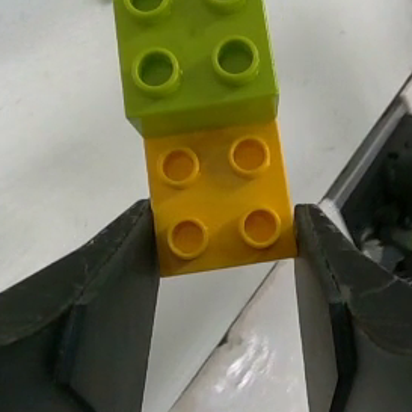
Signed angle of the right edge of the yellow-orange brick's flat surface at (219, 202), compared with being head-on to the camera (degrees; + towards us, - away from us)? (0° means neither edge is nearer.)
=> 4
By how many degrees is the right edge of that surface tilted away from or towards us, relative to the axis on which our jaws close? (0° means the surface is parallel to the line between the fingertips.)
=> 0 degrees
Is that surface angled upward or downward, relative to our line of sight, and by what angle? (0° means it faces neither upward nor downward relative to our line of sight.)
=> up by 4 degrees
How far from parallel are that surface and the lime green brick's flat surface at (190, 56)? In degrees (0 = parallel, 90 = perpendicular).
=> 2 degrees
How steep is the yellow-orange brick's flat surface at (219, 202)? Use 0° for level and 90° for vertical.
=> 53 degrees
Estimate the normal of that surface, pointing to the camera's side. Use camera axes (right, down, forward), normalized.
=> x=-0.10, y=-0.07, z=-0.99
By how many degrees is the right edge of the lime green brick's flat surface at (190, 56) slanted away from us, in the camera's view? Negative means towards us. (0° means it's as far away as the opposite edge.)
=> -5
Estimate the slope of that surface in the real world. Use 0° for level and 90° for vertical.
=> 52 degrees
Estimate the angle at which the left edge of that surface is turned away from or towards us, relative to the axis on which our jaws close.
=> towards by 2 degrees
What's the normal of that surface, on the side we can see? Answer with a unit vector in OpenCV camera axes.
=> x=-0.06, y=-0.05, z=-1.00
